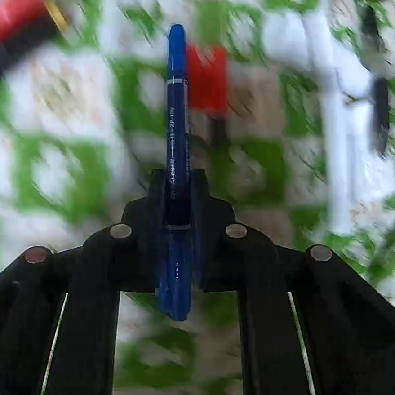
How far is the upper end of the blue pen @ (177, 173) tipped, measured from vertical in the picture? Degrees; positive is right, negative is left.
-1
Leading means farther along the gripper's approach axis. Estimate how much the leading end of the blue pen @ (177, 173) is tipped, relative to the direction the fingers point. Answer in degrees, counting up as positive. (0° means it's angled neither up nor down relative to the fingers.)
59
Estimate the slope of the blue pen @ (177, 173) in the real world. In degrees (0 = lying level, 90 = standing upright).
5°
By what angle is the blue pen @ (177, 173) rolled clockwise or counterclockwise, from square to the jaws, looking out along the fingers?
counterclockwise by 1°
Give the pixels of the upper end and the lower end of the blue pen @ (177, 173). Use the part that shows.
(176, 24) and (179, 321)
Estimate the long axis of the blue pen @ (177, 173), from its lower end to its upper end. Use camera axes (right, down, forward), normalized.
x=-0.02, y=-1.00, z=-0.05
